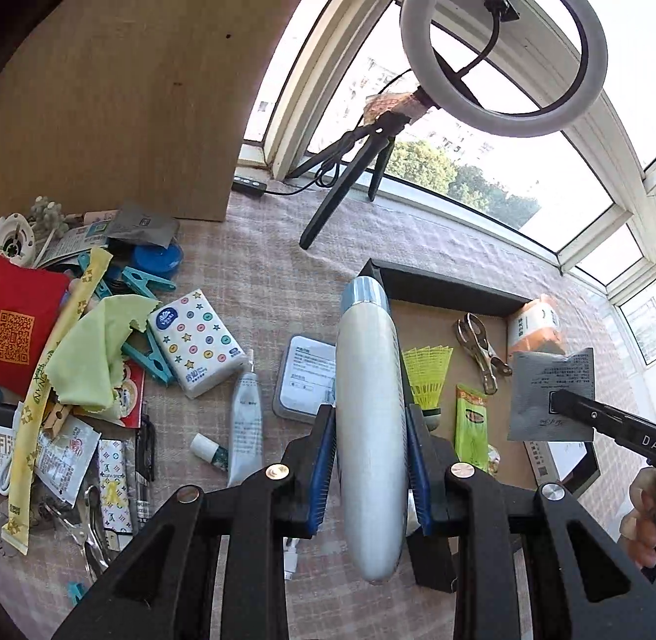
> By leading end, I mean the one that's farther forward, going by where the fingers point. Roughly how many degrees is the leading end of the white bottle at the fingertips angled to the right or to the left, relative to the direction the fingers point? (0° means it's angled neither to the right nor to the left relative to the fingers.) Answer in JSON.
{"direction": "left", "degrees": 2}
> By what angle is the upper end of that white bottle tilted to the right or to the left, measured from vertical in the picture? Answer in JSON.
{"direction": "left", "degrees": 2}
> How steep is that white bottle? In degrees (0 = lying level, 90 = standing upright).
5 degrees
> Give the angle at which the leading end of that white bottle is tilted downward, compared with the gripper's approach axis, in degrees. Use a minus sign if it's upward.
-36
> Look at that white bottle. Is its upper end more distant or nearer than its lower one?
more distant
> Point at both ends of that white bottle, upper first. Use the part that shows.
(366, 275) and (378, 582)
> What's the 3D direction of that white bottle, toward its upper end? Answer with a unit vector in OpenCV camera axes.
x=0.06, y=-0.76, z=0.65
